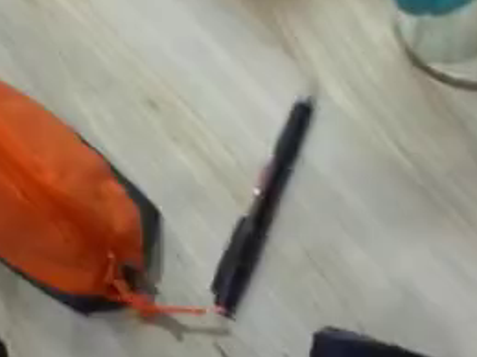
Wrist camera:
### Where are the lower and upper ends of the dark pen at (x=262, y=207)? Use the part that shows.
(x=217, y=312) and (x=311, y=96)

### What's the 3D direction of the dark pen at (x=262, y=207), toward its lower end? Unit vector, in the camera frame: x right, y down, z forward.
[-0.37, 0.86, -0.35]

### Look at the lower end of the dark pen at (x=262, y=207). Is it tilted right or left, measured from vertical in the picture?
left

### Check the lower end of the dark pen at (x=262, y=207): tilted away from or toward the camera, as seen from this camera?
toward

